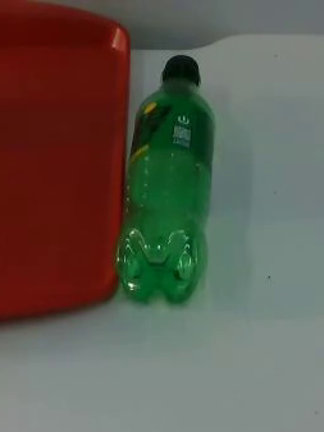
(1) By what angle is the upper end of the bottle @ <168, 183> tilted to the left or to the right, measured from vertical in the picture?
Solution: 6° right
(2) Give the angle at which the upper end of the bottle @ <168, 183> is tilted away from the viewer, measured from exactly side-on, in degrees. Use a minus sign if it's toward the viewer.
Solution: 45
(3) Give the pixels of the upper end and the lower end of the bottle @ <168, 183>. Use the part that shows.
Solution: <182, 56> and <156, 302>
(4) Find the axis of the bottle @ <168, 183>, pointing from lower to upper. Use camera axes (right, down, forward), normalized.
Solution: (0.08, -0.75, 0.66)
